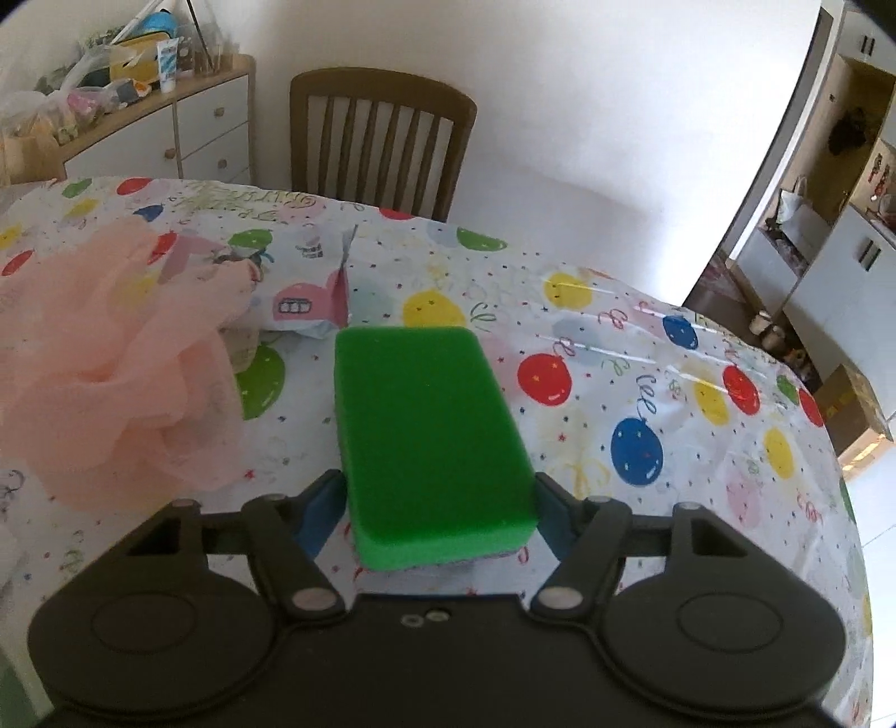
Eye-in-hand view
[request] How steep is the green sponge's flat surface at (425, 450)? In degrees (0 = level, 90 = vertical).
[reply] 5 deg
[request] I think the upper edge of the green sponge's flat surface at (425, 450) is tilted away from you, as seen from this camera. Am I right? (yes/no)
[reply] yes
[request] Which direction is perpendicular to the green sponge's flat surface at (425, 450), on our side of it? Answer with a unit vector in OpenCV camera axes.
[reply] x=0.11, y=-0.70, z=-0.71
